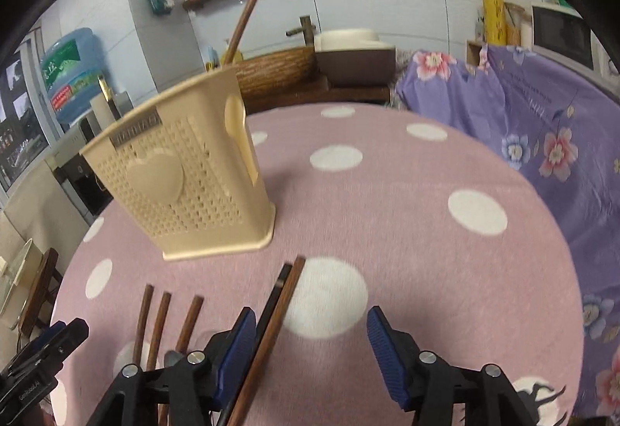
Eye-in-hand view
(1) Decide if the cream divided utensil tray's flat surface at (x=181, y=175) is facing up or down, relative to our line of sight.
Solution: down
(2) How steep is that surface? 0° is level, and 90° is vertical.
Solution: 87°
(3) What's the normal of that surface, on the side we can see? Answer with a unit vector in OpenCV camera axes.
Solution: x=0.02, y=0.70, z=-0.71
